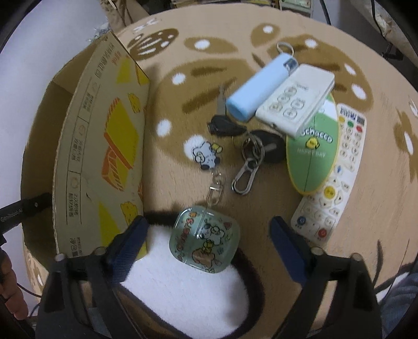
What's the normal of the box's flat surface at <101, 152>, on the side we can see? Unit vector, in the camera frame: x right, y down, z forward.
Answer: (0.98, -0.11, -0.15)
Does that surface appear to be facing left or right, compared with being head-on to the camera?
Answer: right
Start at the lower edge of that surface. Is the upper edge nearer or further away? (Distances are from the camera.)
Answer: further away
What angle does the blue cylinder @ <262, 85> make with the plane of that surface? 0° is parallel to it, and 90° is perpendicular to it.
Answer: 49°
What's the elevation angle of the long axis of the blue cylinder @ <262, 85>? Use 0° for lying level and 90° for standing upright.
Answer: 0°
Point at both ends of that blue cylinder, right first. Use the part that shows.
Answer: <293, 56> and <230, 115>
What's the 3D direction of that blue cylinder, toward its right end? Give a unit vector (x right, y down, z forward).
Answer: (0.68, -0.73, -0.01)
